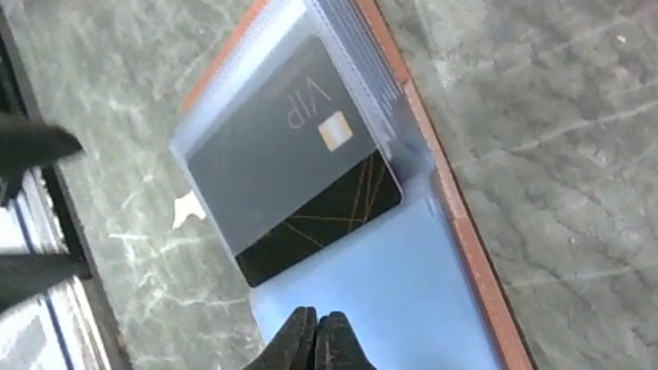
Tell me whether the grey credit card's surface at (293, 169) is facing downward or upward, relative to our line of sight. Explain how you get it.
Normal (right, down, forward): x=-0.68, y=0.18, z=-0.72
Result: down
